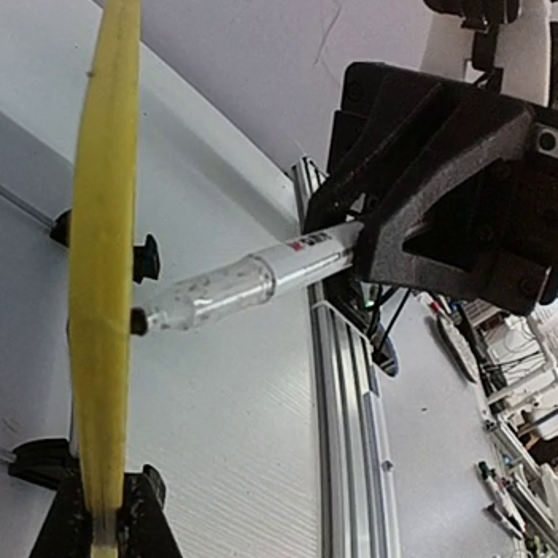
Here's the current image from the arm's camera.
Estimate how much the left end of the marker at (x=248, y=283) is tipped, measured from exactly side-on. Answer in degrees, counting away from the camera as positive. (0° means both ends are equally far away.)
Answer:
-48
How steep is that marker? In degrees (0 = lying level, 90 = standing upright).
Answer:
17 degrees.
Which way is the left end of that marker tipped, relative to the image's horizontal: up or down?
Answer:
Down.
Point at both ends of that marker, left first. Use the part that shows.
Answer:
(x=130, y=327) and (x=365, y=235)
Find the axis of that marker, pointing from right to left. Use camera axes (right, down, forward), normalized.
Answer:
(-0.62, 0.25, -0.75)
